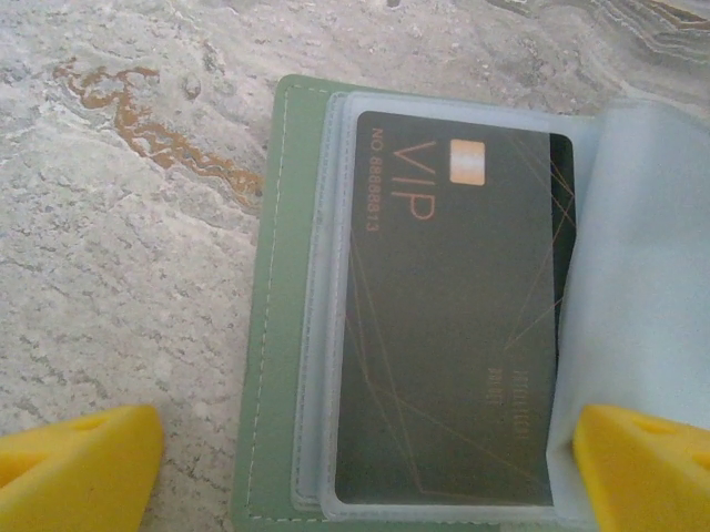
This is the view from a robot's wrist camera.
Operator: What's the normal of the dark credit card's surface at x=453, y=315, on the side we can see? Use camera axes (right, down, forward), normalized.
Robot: (0.05, -0.20, -0.98)
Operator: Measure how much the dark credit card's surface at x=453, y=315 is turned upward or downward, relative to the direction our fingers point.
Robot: upward by 37°
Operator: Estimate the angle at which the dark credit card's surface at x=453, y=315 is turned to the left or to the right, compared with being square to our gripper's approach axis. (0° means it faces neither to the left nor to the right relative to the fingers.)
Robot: to the right by 5°
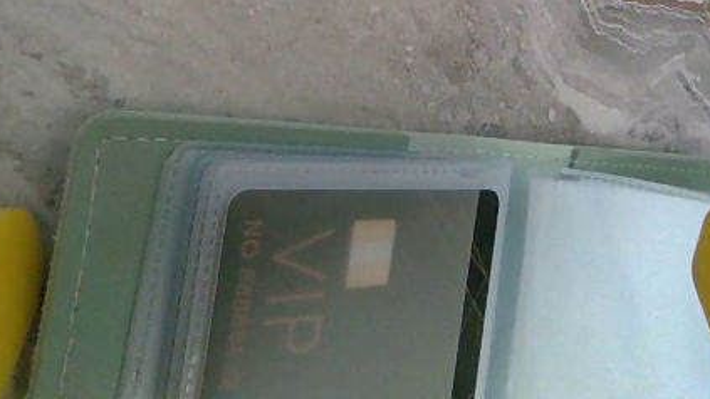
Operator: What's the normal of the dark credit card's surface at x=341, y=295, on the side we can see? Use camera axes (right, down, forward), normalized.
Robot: (0.48, 0.28, -0.83)
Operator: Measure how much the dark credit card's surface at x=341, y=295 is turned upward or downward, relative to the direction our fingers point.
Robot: upward by 24°
